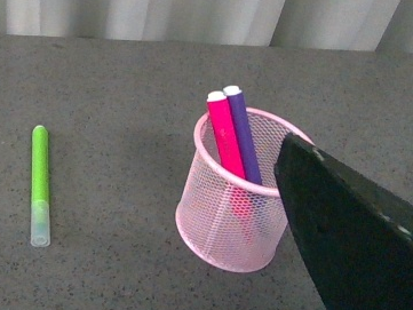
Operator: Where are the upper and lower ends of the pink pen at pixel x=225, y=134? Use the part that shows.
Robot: x=214, y=91 and x=236, y=180
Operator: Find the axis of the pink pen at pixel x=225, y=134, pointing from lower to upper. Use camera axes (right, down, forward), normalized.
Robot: (-0.19, -0.91, -0.36)
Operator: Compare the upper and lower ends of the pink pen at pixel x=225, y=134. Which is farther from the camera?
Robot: The lower end.
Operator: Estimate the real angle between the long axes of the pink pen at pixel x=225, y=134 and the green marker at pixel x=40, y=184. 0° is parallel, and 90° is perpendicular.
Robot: 62°.
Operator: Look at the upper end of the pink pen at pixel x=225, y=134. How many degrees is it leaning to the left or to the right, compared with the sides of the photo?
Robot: To the left by 14°.
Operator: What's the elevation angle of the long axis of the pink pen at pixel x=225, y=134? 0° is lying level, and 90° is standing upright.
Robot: 58°.
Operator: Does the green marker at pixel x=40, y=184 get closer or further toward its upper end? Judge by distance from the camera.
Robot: Further.
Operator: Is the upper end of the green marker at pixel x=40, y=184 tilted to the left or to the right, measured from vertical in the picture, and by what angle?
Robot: 0°.
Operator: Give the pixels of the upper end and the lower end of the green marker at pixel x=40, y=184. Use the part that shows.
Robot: x=40, y=125 and x=40, y=246
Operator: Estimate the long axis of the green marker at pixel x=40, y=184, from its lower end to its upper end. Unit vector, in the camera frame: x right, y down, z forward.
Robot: (-0.26, -0.71, 0.65)
